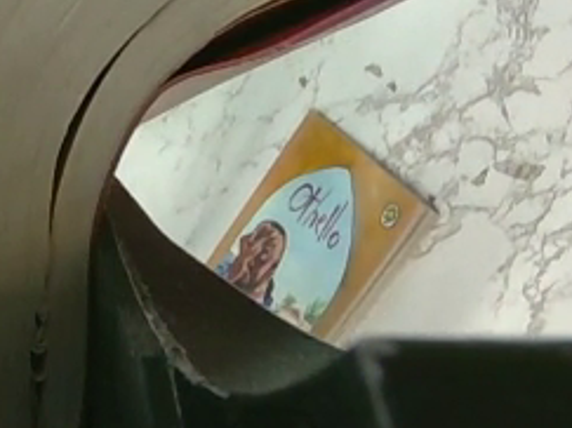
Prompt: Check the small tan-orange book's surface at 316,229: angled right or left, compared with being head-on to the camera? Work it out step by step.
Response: Normal (right, down, forward): x=-0.73, y=-0.31, z=-0.61
Result: Left.

